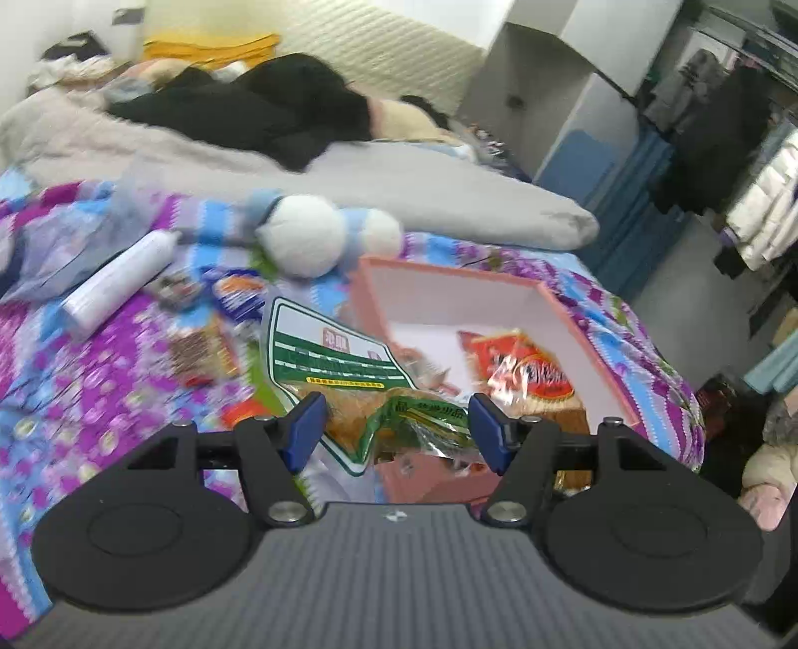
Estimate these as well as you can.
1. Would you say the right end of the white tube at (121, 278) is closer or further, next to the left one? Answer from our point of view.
further
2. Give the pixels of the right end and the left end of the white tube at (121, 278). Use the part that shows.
(179, 231) and (68, 330)
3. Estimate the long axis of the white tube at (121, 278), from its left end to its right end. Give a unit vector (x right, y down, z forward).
(0.18, -0.62, 0.76)
